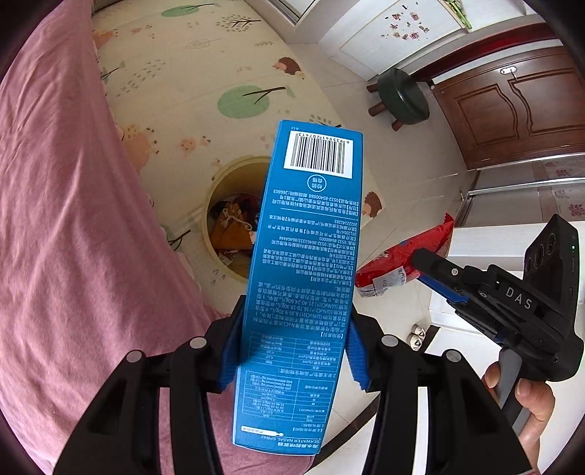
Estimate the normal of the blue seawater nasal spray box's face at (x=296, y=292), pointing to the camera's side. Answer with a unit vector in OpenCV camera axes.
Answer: (0.03, -0.19, -0.98)
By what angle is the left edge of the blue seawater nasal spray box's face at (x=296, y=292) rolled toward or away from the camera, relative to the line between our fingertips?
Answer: toward by 1°
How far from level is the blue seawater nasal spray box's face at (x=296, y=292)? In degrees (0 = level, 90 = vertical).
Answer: 27°
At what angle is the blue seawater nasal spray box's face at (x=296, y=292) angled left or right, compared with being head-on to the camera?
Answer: right by 3°
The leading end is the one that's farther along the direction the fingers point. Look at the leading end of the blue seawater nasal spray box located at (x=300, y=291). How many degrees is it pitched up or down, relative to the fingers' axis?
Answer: up by 65°
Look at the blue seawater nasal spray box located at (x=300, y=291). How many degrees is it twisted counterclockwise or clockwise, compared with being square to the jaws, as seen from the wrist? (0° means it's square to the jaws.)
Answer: clockwise by 9°
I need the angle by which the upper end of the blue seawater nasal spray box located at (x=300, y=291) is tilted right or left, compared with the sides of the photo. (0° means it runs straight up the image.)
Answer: right by 8°
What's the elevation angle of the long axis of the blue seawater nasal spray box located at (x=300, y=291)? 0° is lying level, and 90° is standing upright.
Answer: 4°
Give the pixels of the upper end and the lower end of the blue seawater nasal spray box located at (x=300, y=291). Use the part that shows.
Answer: (x=322, y=124) and (x=273, y=454)
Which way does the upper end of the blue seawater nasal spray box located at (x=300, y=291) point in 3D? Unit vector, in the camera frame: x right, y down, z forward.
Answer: (0.15, -0.97, 0.19)
